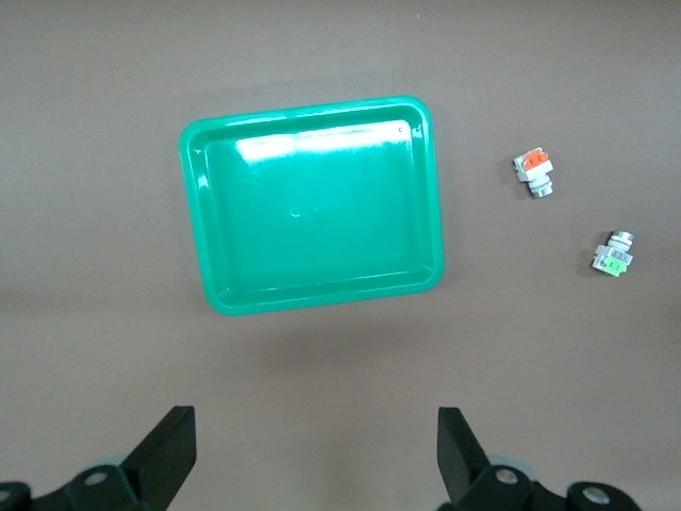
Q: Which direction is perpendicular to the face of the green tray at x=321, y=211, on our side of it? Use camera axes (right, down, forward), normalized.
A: x=0.03, y=0.15, z=-0.99
